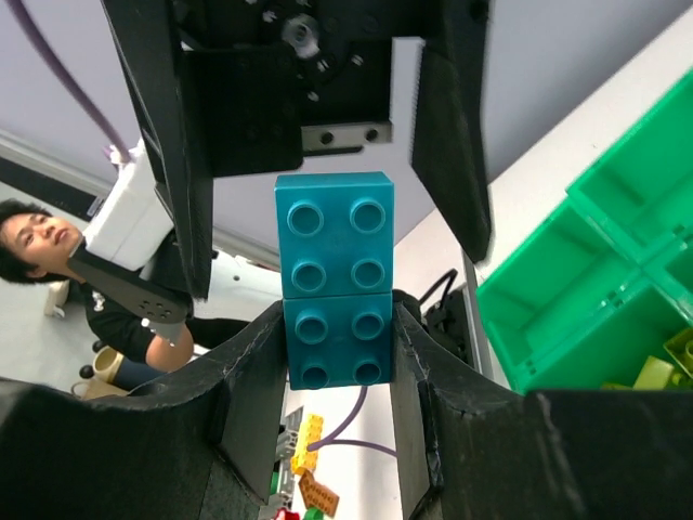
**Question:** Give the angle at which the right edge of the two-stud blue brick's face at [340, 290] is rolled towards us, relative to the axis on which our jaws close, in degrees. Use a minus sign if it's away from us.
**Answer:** -5

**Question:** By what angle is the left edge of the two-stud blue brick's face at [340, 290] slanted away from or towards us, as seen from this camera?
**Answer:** towards us by 2 deg

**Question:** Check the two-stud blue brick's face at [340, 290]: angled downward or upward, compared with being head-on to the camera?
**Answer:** downward

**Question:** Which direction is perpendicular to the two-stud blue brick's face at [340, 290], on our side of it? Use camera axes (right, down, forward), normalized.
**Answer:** x=0.05, y=0.33, z=-0.94

